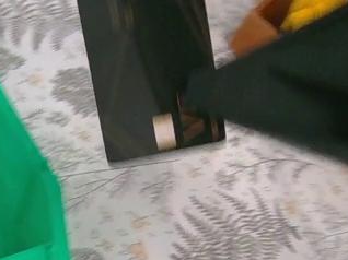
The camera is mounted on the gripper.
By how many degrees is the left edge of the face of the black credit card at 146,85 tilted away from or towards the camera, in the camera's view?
5° away from the camera
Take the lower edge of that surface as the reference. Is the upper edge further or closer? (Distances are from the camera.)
Further
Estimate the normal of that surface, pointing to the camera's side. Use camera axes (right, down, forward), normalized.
(-0.03, -0.10, -0.99)
